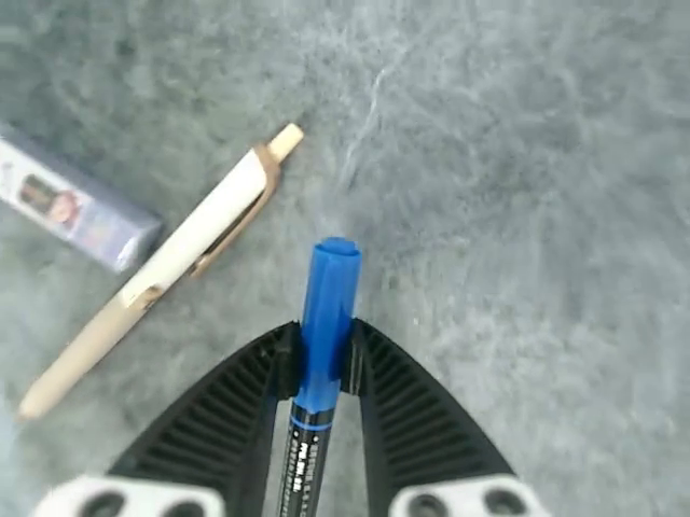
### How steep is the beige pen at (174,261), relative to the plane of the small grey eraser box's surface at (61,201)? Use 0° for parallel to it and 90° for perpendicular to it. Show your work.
Ends: lower (22,418); upper (301,131)
Axis, upper to lower (right, down, forward): x=-0.72, y=0.66, z=0.24
Other normal: x=-0.11, y=0.21, z=-0.97
Result: 1°.

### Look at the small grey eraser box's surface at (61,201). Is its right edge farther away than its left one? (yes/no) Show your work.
Normal (right, down, forward): x=-0.11, y=0.21, z=-0.97
Result: No.

